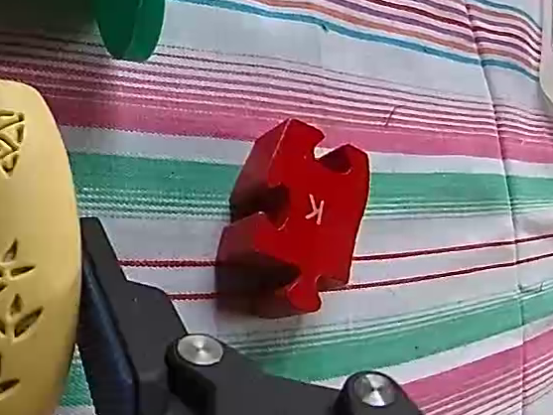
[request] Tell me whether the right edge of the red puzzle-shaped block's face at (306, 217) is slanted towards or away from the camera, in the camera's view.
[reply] Away from the camera
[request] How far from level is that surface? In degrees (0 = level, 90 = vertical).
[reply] 3°
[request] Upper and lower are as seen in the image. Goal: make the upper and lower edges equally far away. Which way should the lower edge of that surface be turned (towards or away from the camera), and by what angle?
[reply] Turn it 17° away from the camera
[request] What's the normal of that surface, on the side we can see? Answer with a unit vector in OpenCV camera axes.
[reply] (0.58, -0.24, -0.77)
